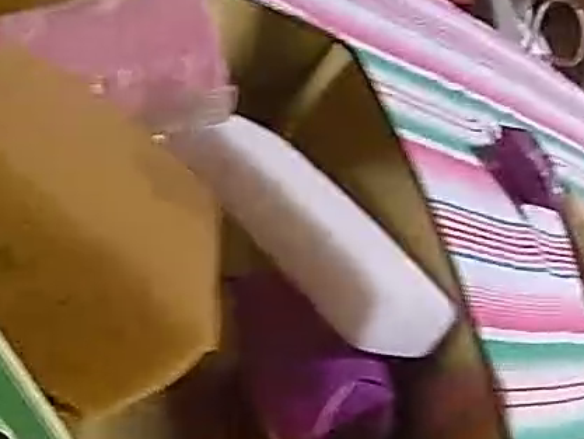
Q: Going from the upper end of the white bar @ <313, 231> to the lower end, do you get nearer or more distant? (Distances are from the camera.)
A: Nearer
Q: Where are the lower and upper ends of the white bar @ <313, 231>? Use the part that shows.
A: <429, 358> and <187, 110>
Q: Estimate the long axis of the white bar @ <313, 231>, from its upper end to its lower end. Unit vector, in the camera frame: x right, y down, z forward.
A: [0.72, 0.65, -0.23]
